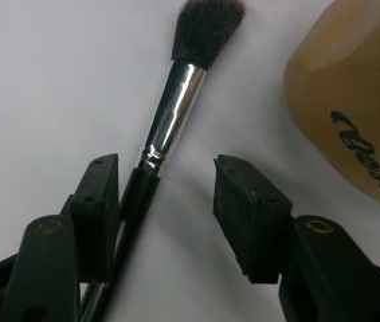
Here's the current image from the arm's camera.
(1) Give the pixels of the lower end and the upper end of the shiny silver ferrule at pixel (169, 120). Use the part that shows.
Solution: (148, 173) and (191, 64)
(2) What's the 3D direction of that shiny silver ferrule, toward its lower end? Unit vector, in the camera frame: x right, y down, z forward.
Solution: x=-0.36, y=0.93, z=-0.07
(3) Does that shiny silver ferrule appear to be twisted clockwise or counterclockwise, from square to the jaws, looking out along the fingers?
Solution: CW.
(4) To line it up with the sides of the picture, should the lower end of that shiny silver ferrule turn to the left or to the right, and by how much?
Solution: Turn it 21 deg right.
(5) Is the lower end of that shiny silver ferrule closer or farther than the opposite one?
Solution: Closer.
